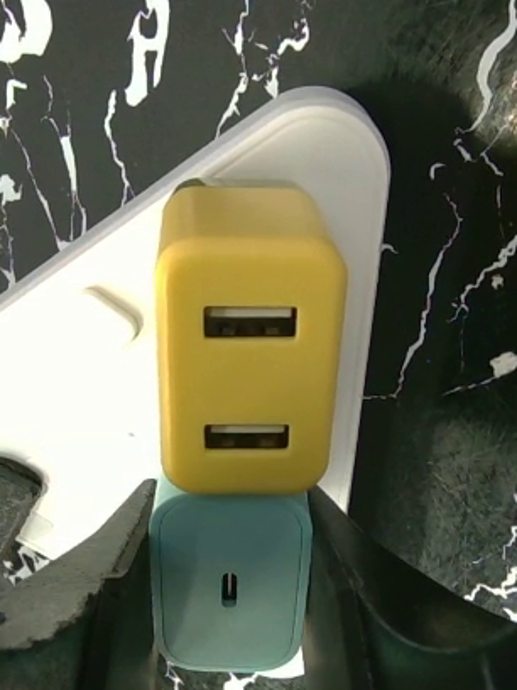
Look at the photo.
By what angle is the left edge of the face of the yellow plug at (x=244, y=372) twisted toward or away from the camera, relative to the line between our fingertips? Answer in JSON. {"direction": "away", "degrees": 2}
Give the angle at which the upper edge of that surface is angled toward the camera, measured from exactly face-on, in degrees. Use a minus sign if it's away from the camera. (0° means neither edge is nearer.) 24
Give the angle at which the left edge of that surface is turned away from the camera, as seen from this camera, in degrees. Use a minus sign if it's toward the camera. 1
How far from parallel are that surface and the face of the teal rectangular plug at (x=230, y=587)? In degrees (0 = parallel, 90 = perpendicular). 5°
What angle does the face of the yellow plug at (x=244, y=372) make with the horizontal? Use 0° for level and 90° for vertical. 36°
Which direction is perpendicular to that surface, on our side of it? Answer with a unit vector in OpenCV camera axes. x=0.00, y=0.37, z=-0.93
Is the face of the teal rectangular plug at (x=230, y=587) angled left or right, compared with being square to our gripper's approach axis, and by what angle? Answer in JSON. {"direction": "left", "degrees": 1}
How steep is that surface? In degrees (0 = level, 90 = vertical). 38°
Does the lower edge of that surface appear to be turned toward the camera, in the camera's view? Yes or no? no
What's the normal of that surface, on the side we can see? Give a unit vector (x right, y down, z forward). x=0.02, y=0.28, z=-0.96
